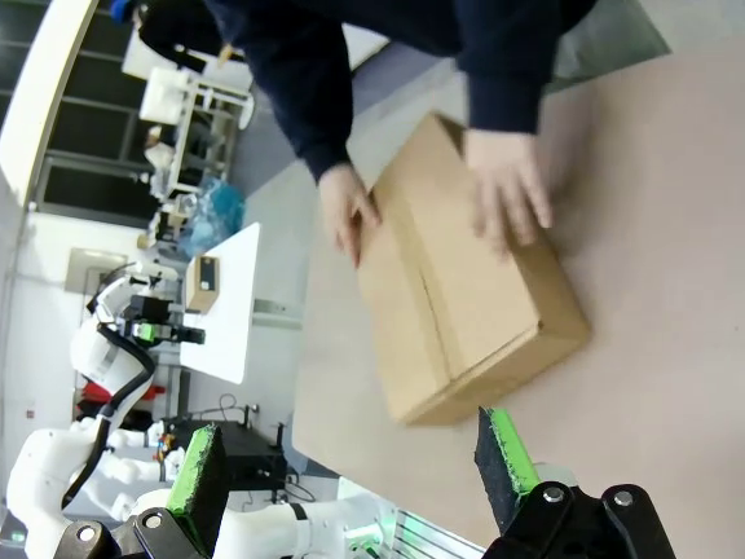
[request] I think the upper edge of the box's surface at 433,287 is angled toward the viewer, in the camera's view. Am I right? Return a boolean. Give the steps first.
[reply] Normal (right, down, forward): x=-0.83, y=-0.18, z=-0.53
Result: false
